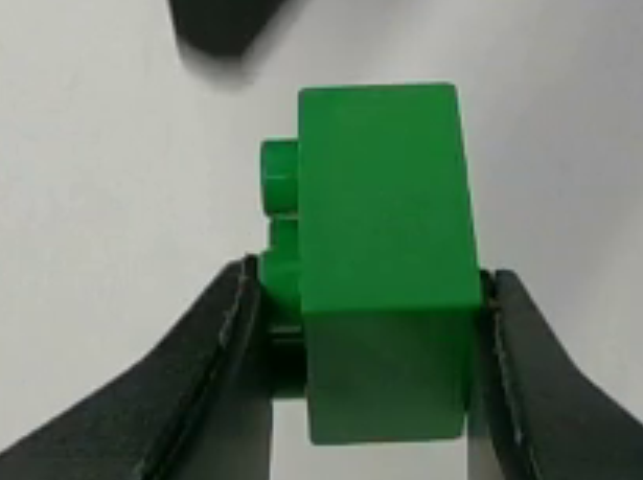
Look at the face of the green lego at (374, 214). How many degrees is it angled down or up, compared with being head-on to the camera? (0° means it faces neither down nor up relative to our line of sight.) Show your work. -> Normal (right, down, forward): x=-0.05, y=-0.55, z=-0.84
Result: Up by 34°.
